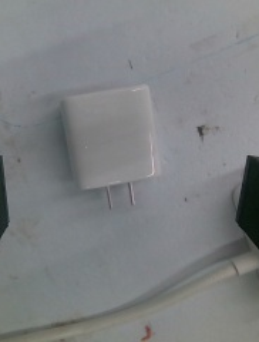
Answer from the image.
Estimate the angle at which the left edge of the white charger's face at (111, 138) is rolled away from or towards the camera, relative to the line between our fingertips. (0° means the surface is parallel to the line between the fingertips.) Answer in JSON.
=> {"direction": "towards", "degrees": 1}
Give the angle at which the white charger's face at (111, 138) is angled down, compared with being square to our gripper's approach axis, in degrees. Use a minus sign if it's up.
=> -9
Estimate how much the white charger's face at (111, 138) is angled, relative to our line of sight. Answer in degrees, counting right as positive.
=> 4
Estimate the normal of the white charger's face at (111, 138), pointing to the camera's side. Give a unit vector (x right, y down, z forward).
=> [0.13, 0.15, -0.98]
